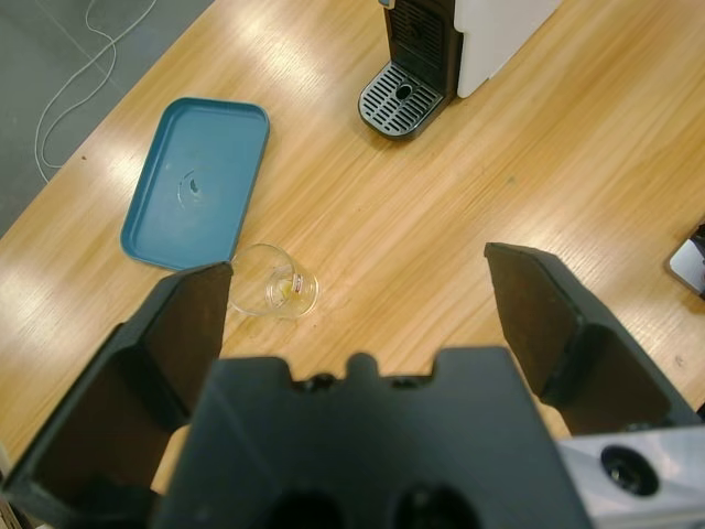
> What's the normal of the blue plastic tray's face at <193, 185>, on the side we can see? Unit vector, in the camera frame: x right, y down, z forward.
x=-0.21, y=-0.21, z=-0.95
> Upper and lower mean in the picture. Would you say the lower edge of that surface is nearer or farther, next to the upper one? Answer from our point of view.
Nearer
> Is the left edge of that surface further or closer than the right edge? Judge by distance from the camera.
Further
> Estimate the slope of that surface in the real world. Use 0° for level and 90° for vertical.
0°
